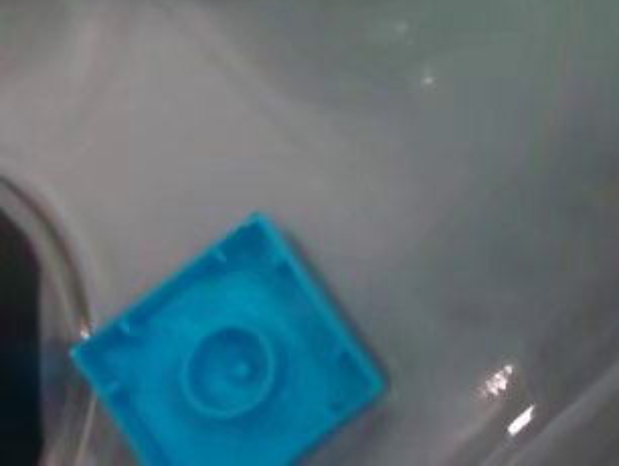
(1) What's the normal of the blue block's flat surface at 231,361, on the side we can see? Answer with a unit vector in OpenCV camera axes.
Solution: (-0.21, -0.11, -0.97)
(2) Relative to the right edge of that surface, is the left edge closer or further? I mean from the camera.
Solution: further
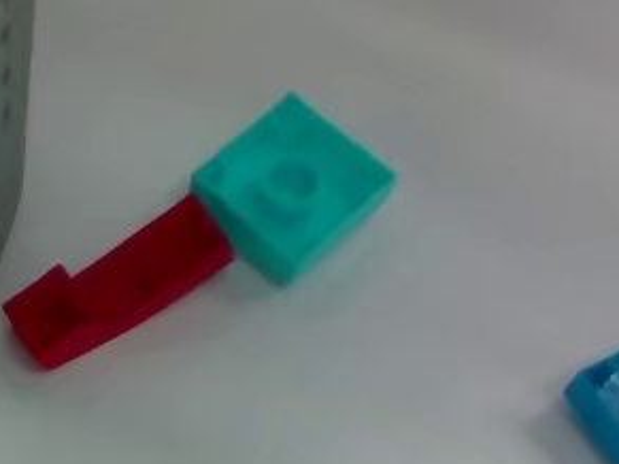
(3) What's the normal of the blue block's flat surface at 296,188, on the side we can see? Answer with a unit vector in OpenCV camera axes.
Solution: (0.19, -0.51, -0.84)
